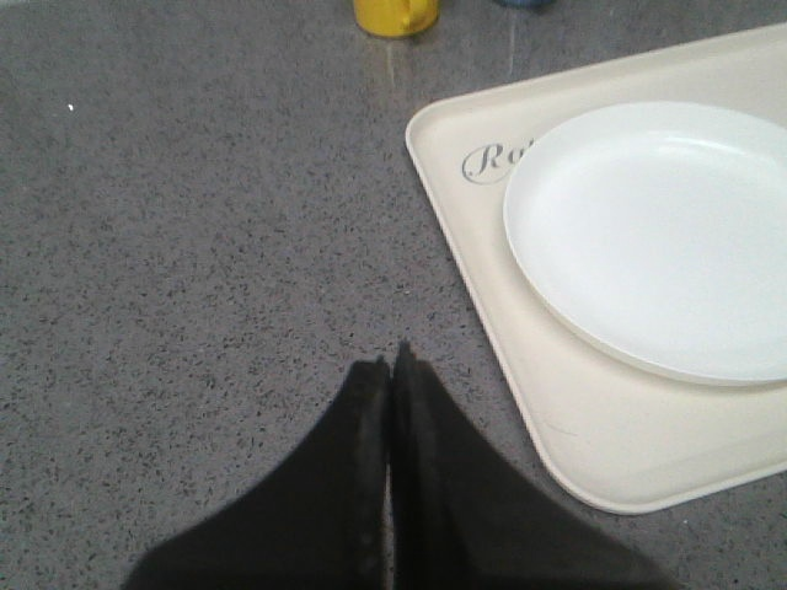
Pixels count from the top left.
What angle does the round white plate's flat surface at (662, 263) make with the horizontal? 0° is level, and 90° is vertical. 0 deg
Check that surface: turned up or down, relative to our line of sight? up
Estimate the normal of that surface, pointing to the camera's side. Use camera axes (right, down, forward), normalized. x=-0.08, y=-0.60, z=-0.79
